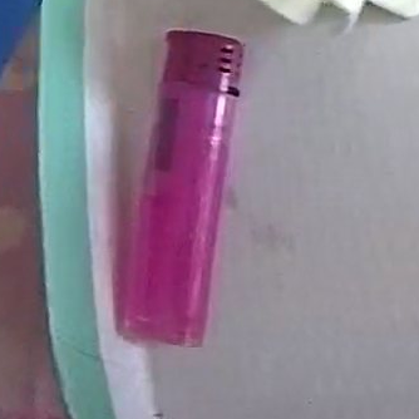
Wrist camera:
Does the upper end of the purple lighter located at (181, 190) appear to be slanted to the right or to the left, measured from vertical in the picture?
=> Right.
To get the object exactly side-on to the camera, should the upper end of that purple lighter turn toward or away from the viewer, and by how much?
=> Turn it toward the viewer by 1°.
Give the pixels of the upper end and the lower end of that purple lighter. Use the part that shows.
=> (208, 32) and (157, 345)
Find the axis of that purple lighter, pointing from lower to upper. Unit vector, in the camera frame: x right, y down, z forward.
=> x=0.16, y=-0.99, z=0.00
